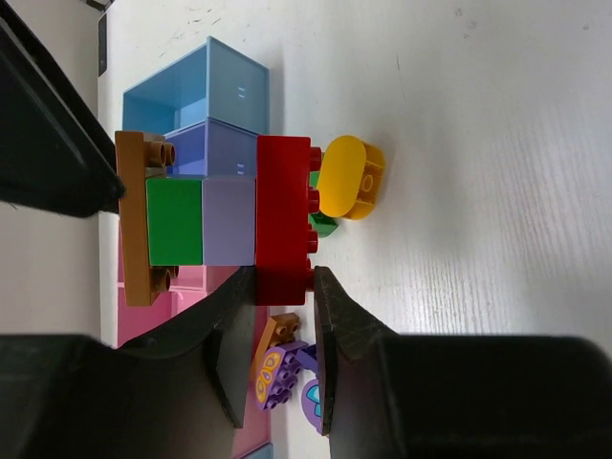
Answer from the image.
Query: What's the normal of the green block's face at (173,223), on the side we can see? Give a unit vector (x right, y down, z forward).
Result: (0.13, 0.17, -0.98)
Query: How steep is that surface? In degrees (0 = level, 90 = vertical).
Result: 47 degrees
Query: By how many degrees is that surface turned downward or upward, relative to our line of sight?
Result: down by 9 degrees
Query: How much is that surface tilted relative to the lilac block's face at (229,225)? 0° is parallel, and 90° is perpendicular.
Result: 1 degree
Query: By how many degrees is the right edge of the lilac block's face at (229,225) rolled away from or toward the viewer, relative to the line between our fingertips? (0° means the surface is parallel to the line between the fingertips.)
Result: away by 7 degrees
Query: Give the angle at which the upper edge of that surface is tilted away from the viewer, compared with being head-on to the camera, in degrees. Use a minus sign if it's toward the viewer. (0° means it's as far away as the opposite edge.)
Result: -10
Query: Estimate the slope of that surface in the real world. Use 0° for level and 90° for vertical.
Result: 48 degrees
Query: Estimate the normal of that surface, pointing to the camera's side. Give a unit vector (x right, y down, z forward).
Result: (0.13, 0.18, -0.97)
